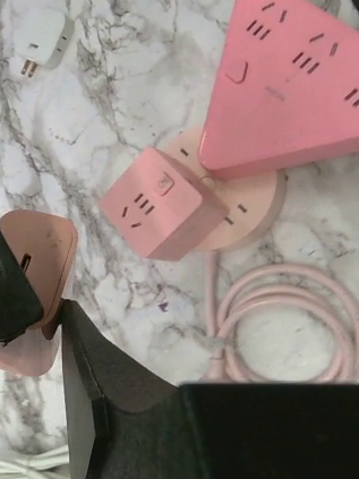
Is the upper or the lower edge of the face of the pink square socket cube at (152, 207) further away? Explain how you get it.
Normal (right, down, forward): x=-0.37, y=-0.08, z=-0.92
Result: upper
